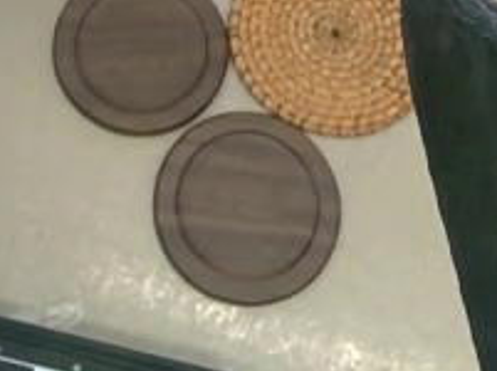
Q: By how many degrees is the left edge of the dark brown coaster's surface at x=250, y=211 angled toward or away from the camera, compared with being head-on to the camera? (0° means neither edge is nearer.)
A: 8 degrees toward the camera
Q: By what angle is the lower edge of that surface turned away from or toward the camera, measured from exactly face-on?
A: 8 degrees toward the camera
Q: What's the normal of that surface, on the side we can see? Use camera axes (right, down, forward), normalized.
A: (0.13, -0.16, -0.98)
